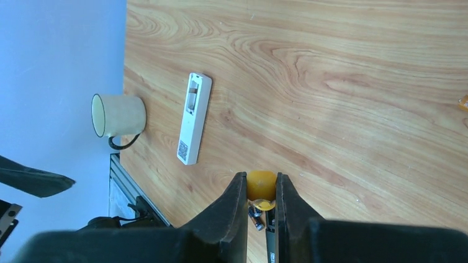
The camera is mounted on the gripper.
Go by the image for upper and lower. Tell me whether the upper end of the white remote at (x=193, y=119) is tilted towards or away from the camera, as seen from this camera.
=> towards
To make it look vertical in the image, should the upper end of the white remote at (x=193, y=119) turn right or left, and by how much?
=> turn it 10 deg left
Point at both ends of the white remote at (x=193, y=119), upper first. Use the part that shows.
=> (x=201, y=73) and (x=185, y=164)
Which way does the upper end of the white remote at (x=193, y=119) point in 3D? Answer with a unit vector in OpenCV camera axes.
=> [0.21, -0.93, -0.29]
